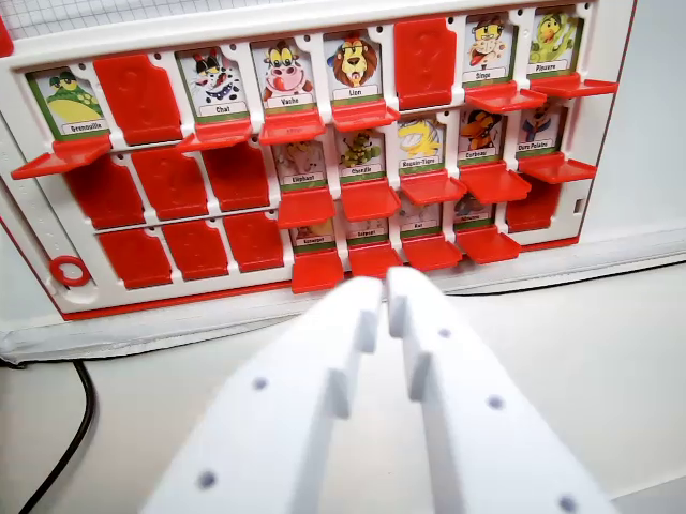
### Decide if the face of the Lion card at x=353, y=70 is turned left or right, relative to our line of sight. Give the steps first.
Normal (right, down, forward): [0.11, 0.57, -0.82]
Result: right

